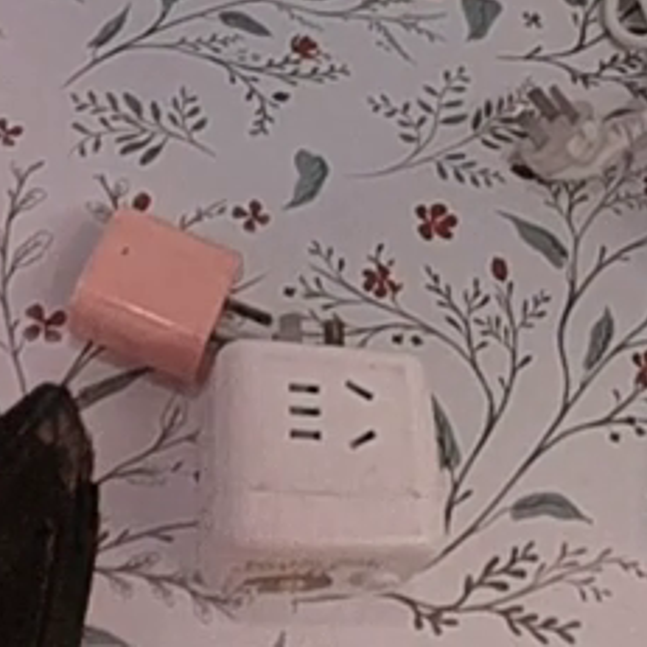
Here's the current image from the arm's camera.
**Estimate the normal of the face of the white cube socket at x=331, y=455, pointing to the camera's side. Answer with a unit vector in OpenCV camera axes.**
x=0.21, y=-0.44, z=-0.87

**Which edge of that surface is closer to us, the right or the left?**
left

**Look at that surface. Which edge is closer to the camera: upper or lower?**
lower

